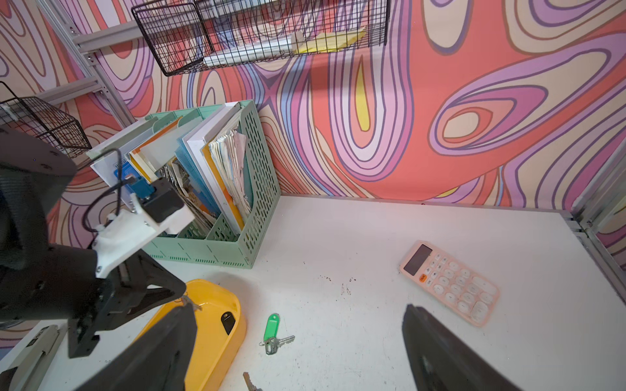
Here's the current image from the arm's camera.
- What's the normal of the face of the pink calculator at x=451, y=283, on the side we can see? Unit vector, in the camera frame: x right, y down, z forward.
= (-0.13, -0.73, -0.67)
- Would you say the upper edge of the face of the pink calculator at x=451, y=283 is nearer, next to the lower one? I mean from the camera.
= No
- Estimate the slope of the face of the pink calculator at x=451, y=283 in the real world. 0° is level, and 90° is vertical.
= 2 degrees
